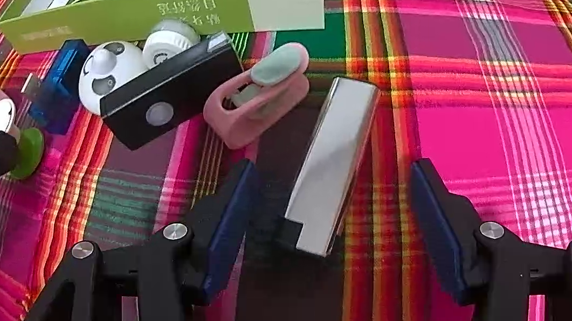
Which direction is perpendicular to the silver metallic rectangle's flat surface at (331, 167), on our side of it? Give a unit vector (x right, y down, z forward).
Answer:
(-0.13, -0.38, -0.91)
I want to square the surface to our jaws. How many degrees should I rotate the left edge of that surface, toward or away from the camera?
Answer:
turn it 1° toward the camera
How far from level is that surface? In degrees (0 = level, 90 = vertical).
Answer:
2°
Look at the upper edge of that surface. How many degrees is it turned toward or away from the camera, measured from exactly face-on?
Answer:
21° away from the camera
